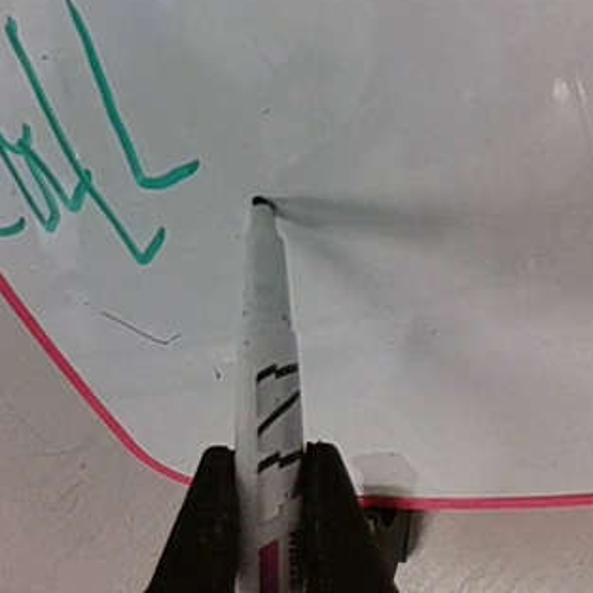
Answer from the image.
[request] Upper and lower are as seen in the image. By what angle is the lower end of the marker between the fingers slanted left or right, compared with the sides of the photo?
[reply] right by 1°
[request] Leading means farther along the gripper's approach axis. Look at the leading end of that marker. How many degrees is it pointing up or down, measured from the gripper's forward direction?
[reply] up by 9°
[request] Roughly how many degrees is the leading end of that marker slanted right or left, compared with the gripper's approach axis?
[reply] left by 1°
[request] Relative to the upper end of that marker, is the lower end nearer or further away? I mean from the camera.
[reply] nearer
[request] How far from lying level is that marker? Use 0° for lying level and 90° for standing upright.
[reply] 21°
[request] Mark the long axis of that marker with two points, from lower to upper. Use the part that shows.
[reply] x=271, y=592 and x=267, y=197
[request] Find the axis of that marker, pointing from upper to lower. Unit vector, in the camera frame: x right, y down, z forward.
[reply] (0.04, 0.75, -0.66)
